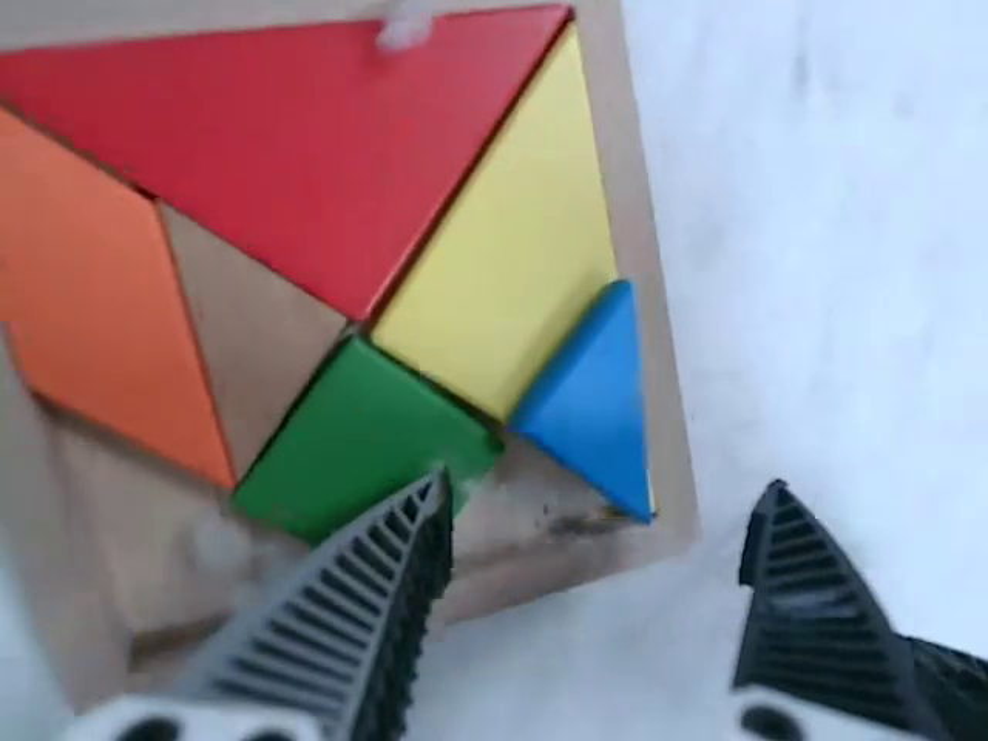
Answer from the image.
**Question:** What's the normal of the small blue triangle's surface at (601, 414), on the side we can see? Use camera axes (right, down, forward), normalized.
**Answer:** (0.33, 0.16, -0.93)

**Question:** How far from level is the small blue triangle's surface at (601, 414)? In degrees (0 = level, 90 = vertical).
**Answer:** 1 degree

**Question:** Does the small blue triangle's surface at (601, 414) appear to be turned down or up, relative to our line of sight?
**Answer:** Down

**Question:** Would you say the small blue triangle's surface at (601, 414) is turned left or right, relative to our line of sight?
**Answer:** Right

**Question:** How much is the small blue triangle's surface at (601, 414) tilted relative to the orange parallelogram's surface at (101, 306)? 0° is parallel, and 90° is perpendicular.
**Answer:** 4 degrees

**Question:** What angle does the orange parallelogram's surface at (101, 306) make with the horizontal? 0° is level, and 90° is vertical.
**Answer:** 2 degrees

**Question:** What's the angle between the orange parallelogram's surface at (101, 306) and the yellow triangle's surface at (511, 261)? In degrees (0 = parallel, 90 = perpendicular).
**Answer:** 1 degree

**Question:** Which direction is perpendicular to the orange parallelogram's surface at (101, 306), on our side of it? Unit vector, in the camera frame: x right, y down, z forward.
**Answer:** (0.27, 0.15, -0.95)

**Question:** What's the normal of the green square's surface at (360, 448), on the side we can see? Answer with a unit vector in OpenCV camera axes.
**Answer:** (0.25, 0.14, -0.96)

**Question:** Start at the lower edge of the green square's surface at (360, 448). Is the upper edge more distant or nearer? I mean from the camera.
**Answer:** Nearer

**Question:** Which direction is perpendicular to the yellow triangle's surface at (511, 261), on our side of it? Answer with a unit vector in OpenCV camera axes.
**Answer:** (0.27, 0.12, -0.95)

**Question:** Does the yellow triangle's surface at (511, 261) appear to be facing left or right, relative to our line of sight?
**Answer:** Right

